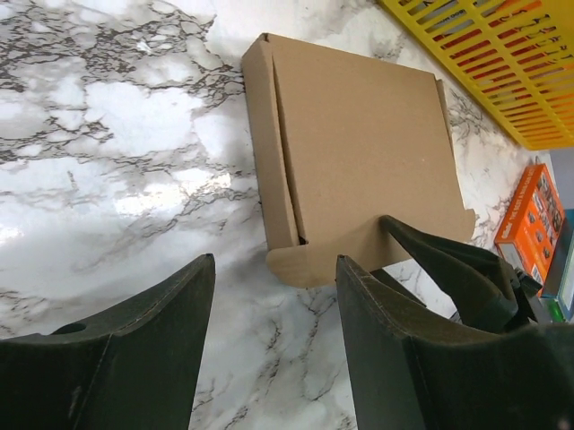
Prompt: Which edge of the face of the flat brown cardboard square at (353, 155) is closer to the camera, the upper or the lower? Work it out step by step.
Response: Normal (right, down, forward): (0.56, -0.13, -0.82)
Result: the lower edge

